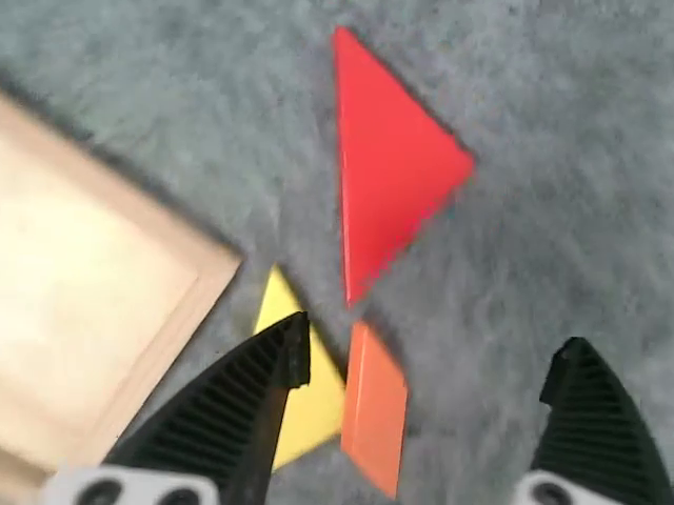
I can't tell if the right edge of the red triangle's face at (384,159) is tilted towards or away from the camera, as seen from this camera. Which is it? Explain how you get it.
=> Normal (right, down, forward): (0.09, 0.11, -0.99)
Result: Away from the camera
